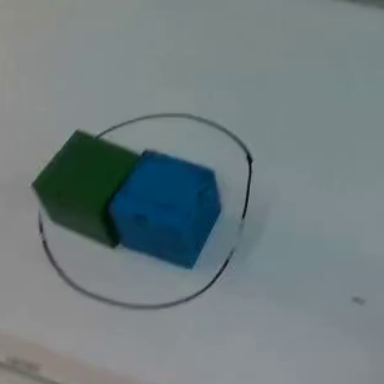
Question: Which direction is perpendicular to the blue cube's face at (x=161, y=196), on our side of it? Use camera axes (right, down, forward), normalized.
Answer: x=-0.13, y=-0.53, z=-0.84

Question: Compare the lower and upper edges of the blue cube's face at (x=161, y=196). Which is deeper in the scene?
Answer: upper

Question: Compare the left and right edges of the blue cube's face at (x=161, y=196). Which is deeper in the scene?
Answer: left

